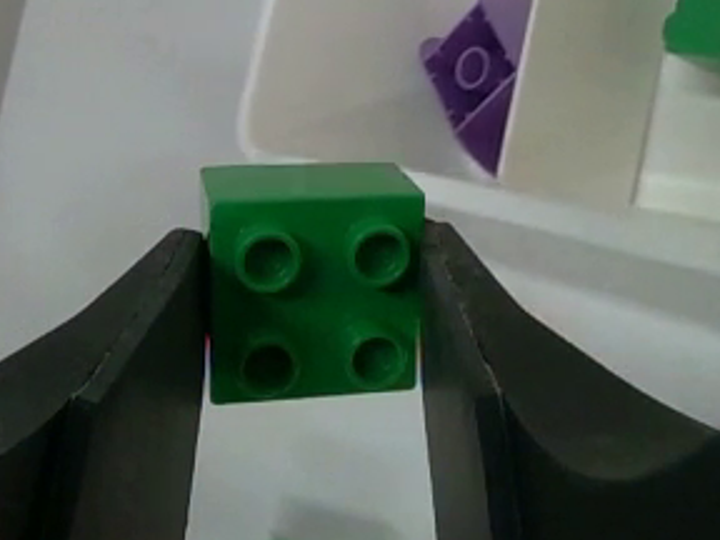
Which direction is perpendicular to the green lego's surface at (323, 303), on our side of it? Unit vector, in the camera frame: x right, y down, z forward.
[0.17, 0.32, -0.93]
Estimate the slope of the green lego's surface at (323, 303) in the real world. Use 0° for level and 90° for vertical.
63 deg
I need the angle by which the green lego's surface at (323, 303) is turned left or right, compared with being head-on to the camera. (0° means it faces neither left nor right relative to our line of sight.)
8 deg right
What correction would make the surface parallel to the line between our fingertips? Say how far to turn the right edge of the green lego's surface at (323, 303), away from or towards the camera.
Turn it 9 deg towards the camera
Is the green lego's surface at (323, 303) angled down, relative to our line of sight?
Yes
